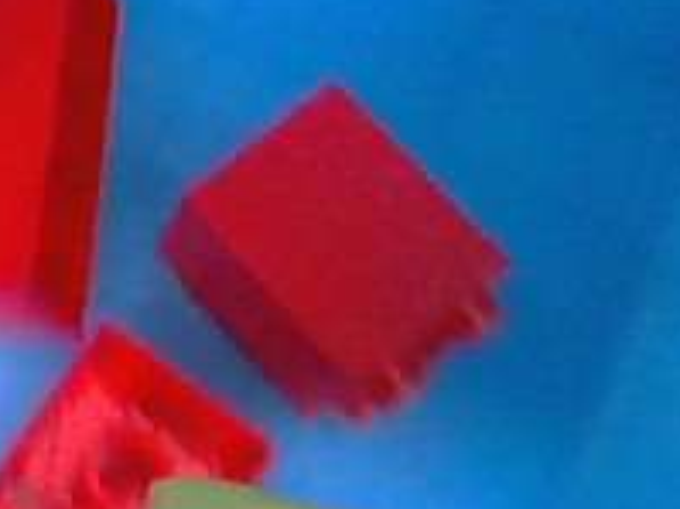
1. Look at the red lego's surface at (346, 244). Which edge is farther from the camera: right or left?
right
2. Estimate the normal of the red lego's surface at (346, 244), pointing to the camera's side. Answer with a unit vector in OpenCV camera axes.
[0.29, -0.24, -0.93]
